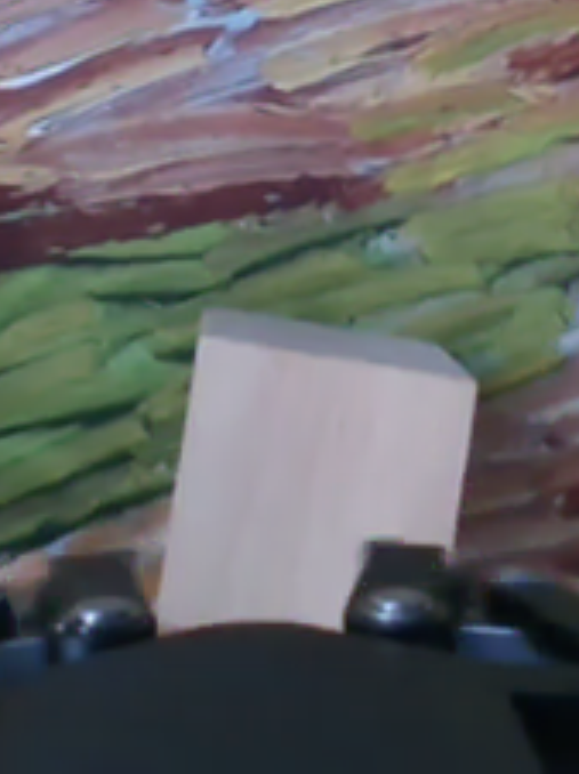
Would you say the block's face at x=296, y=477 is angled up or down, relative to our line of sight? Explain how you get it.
Normal (right, down, forward): (0.01, 0.23, -0.97)
Result: Down.
